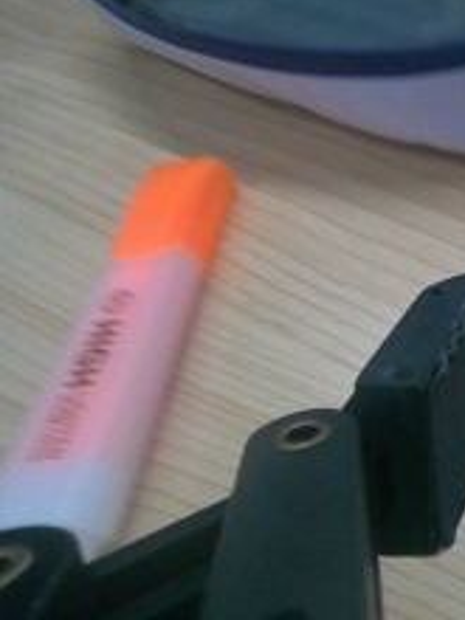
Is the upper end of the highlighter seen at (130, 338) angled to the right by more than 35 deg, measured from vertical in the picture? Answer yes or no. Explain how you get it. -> Ends: upper (202, 154); lower (43, 556)
Result: no
